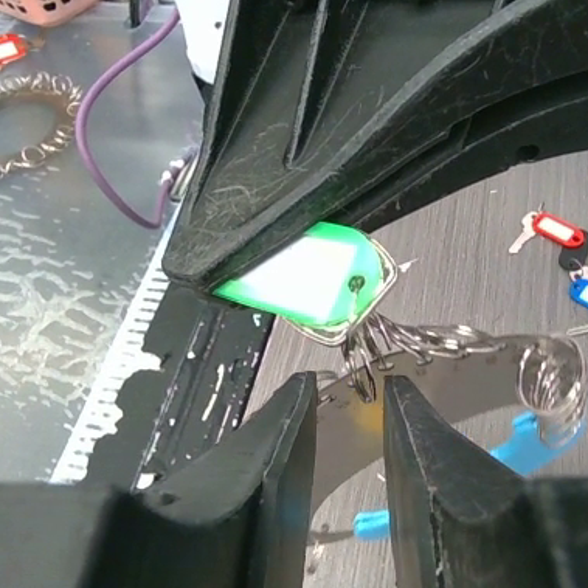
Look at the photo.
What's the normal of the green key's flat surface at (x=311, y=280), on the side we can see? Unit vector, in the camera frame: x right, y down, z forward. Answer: x=-0.43, y=-0.35, z=-0.83
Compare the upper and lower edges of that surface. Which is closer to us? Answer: Lower.
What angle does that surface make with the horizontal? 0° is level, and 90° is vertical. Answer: 20°.
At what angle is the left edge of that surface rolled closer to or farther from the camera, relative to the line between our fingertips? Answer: Farther by 20°.
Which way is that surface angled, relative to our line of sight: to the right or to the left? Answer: Left.
